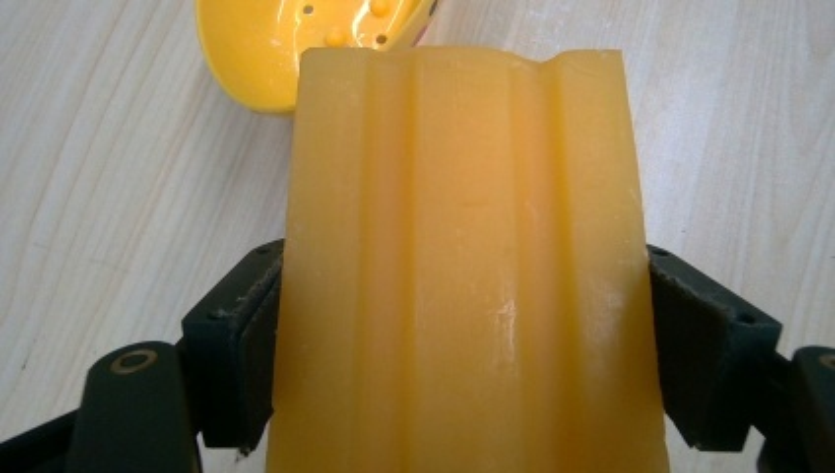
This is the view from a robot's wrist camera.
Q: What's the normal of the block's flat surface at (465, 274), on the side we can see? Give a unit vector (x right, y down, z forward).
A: x=-0.01, y=-0.18, z=-0.98
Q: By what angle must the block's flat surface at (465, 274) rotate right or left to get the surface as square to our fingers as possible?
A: 0 degrees.
